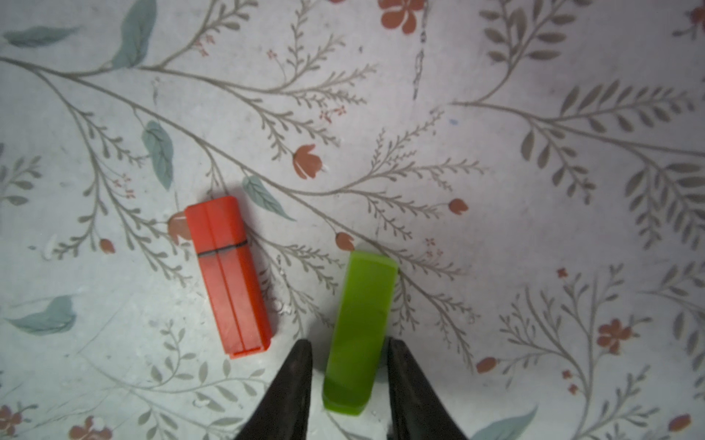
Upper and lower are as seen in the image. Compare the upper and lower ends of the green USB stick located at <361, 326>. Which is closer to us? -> upper
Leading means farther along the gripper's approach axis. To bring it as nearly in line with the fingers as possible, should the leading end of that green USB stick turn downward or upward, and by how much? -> turn it 68° down
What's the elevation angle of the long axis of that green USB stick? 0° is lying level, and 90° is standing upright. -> 1°
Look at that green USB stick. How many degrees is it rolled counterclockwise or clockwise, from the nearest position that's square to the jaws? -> 12° CW
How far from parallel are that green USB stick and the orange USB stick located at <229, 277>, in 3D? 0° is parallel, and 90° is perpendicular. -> 25°
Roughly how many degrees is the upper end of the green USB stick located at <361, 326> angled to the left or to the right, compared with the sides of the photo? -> 11° right
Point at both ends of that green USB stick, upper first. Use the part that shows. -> <375, 254> and <343, 415>
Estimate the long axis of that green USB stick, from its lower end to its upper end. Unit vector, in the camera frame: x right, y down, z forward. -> x=0.20, y=-0.98, z=-0.10
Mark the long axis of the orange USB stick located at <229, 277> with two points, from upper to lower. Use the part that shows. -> <207, 200> and <252, 357>
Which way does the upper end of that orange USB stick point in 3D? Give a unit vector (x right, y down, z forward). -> x=-0.24, y=-0.96, z=-0.12
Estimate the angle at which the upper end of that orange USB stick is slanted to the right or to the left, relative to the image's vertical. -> 16° left
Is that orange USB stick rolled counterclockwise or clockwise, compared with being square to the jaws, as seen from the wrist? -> CCW
